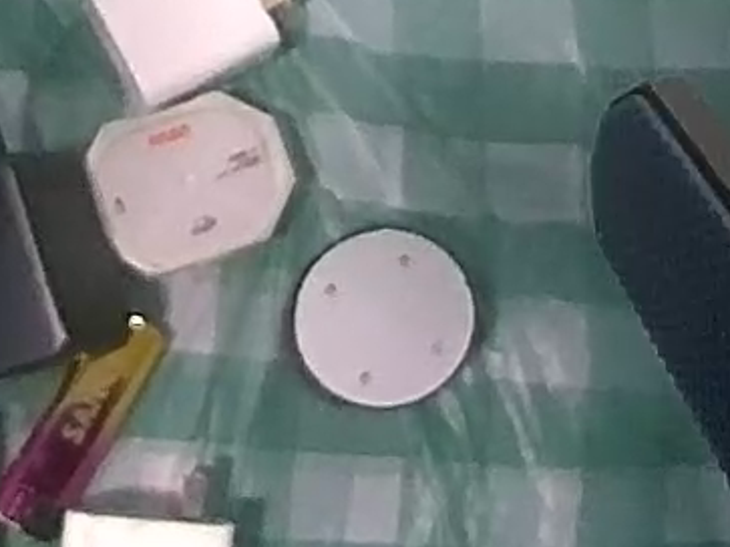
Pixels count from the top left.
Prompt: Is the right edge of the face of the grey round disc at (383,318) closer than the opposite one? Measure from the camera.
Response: no

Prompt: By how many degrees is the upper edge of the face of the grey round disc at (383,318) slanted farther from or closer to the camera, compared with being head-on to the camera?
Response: farther by 6 degrees

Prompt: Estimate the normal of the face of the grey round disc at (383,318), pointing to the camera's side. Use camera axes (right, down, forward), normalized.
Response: x=0.23, y=-0.13, z=-0.96

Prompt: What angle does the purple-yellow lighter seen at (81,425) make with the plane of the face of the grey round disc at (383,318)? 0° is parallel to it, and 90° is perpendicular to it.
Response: 0 degrees

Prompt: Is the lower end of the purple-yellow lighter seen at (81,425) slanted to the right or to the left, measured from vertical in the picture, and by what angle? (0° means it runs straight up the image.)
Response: left by 34 degrees

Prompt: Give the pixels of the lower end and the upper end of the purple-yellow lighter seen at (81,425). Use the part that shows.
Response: (9,529) and (150,320)

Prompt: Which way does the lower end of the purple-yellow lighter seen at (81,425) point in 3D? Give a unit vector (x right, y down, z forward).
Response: x=-0.46, y=0.86, z=-0.22

